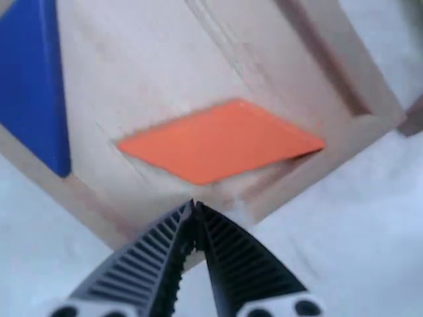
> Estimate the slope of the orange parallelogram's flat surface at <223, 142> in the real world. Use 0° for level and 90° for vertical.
0°.
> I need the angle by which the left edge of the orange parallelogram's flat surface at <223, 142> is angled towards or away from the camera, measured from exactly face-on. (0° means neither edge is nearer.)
0°.
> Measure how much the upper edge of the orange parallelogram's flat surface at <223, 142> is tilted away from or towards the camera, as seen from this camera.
Towards by 17°.
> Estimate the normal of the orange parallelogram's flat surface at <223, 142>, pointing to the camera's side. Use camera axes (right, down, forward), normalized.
x=-0.03, y=0.35, z=-0.94
